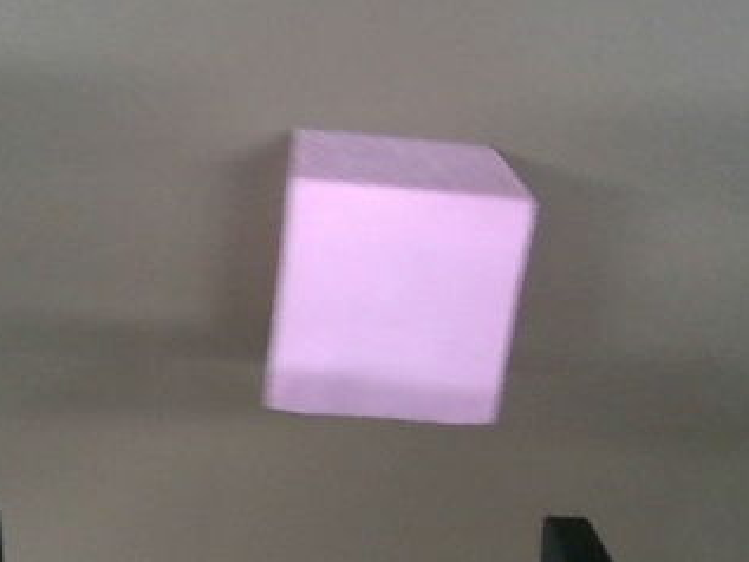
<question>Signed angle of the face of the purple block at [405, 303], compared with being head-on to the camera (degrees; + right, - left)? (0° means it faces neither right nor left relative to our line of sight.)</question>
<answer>6</answer>
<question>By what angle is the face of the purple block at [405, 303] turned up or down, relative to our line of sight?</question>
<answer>21 deg down</answer>
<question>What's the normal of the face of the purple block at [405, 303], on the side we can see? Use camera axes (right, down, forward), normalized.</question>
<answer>x=0.07, y=0.34, z=-0.94</answer>
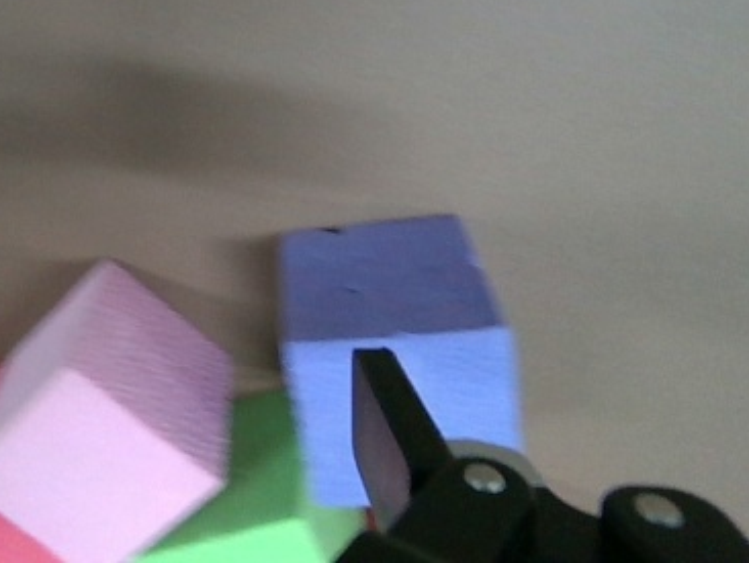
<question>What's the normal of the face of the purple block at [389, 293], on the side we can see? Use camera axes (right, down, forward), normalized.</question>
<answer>x=-0.07, y=-0.78, z=-0.62</answer>
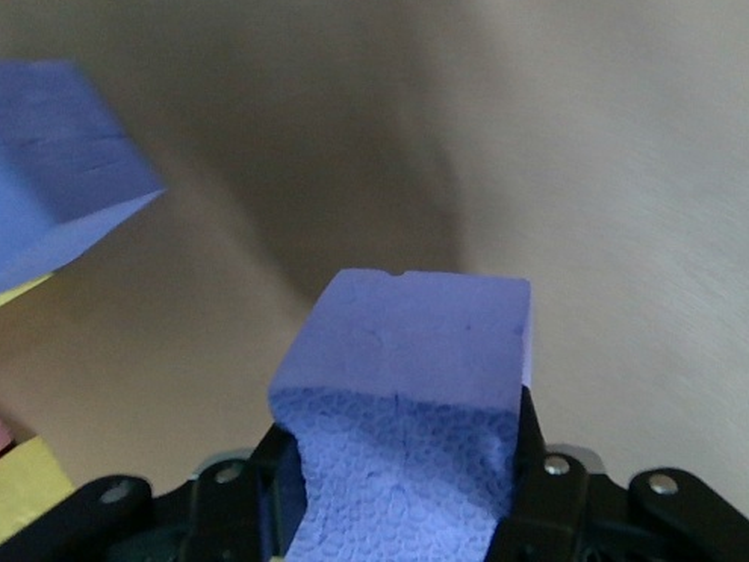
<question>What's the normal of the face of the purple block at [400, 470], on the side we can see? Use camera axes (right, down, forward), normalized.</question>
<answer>x=-0.24, y=0.34, z=-0.91</answer>
